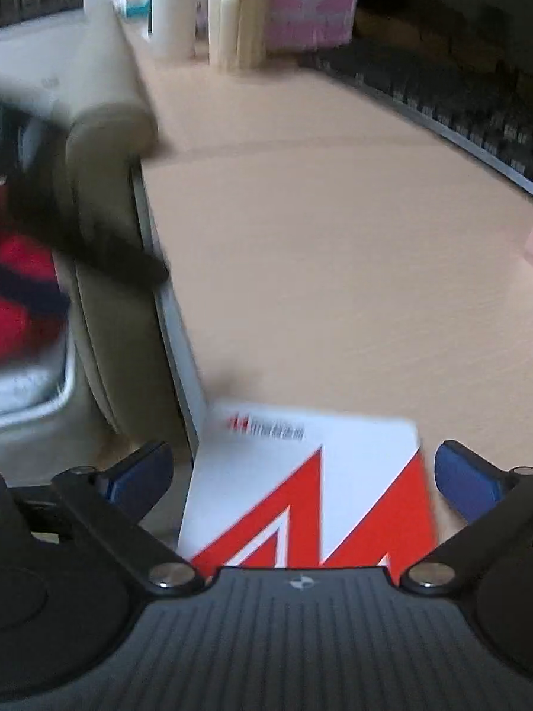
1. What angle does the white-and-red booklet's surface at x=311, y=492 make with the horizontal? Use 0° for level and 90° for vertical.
2°
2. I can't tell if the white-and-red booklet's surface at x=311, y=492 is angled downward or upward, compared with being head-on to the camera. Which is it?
Up
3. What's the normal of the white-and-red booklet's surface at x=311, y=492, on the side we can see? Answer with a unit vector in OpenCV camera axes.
[0.02, -0.65, -0.76]
